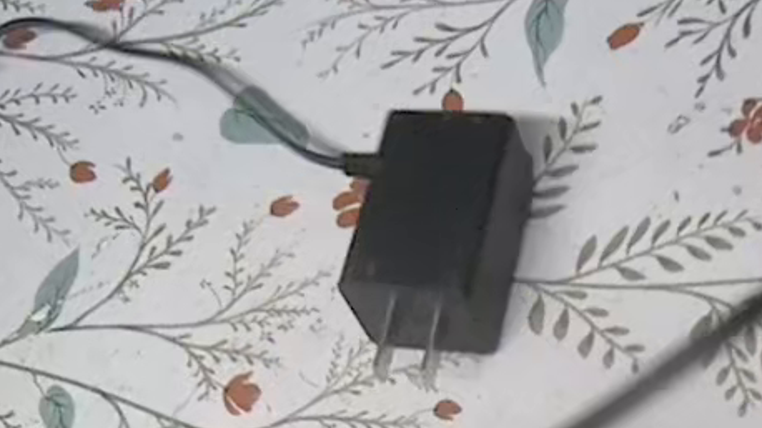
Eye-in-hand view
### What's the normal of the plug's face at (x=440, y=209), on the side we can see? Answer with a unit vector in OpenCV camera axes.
x=-0.34, y=-0.61, z=-0.72

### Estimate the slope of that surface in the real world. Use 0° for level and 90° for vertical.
0 degrees

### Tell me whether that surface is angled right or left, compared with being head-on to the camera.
left

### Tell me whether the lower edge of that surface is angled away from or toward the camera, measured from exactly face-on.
toward

